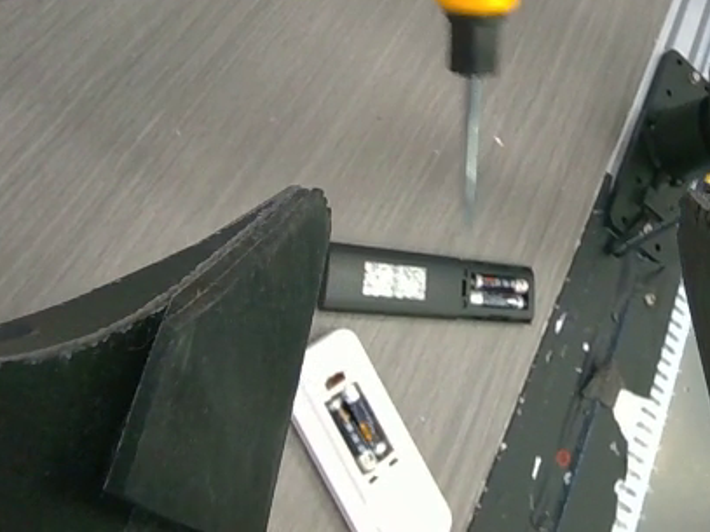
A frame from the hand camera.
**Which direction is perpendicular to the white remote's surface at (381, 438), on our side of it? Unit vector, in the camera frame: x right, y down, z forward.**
x=0.42, y=-0.14, z=-0.90

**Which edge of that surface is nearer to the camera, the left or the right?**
left

